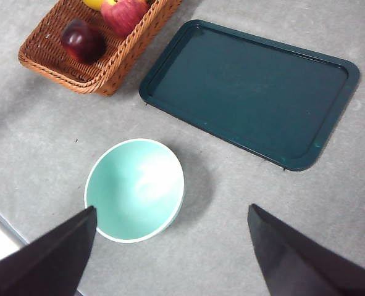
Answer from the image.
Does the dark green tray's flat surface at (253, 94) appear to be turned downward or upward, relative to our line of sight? Upward
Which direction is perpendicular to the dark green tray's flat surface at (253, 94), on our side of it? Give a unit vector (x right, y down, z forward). x=-0.24, y=-0.38, z=-0.89
